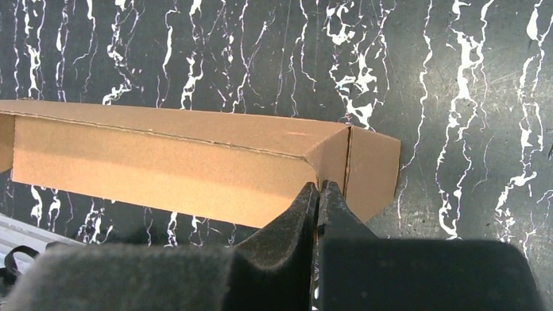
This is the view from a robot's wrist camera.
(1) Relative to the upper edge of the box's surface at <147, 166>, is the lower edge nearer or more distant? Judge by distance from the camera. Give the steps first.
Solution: Normal (right, down, forward): (-0.46, 0.12, -0.88)
Result: More distant.
